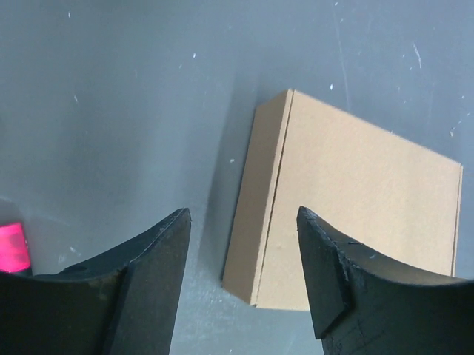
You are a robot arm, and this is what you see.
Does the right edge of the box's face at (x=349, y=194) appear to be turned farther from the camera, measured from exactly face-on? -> yes
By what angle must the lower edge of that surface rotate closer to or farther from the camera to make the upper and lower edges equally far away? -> 0°
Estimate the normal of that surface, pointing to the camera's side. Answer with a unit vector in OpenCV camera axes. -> (0.40, -0.04, -0.92)
